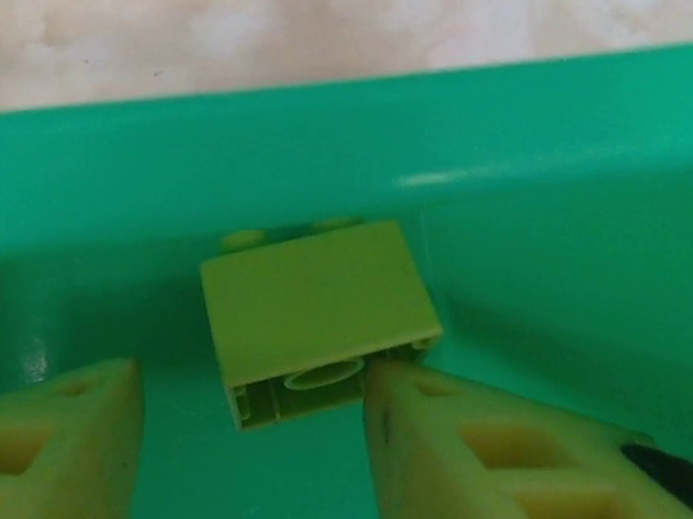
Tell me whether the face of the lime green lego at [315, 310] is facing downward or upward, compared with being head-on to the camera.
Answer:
upward
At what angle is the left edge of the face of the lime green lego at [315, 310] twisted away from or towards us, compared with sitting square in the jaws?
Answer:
3° away from us
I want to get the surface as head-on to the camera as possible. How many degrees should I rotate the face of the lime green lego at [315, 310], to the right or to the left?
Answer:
turn it 2° to the left
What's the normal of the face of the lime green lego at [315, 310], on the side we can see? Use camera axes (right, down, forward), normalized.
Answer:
(0.09, -0.33, -0.94)
